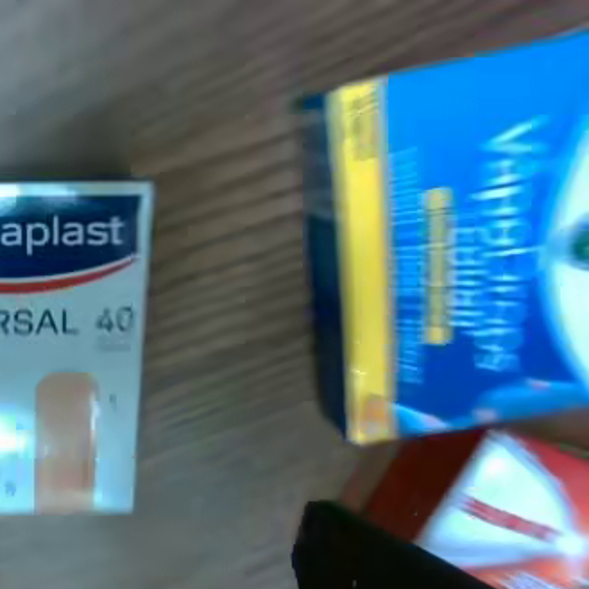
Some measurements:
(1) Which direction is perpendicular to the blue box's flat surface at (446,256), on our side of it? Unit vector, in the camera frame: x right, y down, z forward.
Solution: x=0.34, y=0.28, z=-0.90
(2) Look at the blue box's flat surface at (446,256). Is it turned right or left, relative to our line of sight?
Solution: Right.
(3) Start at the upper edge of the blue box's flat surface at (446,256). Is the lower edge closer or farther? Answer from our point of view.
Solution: Farther.
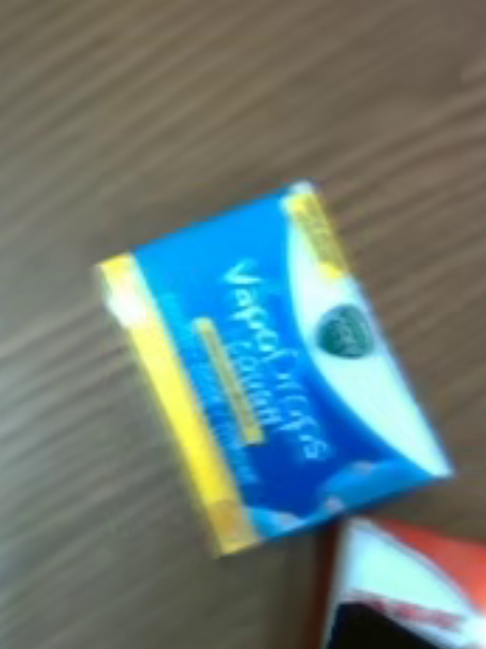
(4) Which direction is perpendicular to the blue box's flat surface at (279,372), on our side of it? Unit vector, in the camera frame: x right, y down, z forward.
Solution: x=0.18, y=-0.15, z=-0.97
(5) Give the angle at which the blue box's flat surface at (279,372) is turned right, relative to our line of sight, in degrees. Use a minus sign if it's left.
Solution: 12
